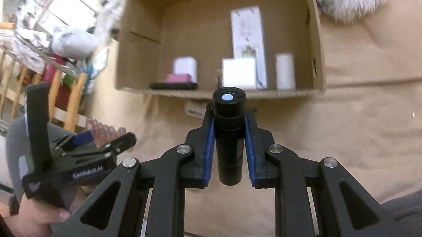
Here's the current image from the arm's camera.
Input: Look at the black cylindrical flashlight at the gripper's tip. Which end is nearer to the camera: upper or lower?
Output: upper
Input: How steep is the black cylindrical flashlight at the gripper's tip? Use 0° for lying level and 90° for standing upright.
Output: 45°
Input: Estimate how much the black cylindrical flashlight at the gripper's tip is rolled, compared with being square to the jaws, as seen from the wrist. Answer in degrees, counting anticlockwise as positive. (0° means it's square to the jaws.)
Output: 1
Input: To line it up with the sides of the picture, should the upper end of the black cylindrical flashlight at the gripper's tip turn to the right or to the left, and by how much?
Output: turn it 1° right
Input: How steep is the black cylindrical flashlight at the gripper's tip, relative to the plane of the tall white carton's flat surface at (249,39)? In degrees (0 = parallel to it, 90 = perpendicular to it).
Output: 25°
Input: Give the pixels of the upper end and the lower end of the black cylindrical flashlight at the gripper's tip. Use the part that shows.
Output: (229,87) and (230,185)
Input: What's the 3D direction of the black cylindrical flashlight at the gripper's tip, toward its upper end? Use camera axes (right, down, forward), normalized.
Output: x=-0.06, y=-0.81, z=-0.59
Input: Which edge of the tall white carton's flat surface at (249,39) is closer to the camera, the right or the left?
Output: right
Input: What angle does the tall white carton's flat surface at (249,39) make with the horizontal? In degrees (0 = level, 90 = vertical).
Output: 20°
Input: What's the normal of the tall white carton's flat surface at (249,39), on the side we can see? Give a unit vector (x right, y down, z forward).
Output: x=-0.44, y=0.15, z=-0.88
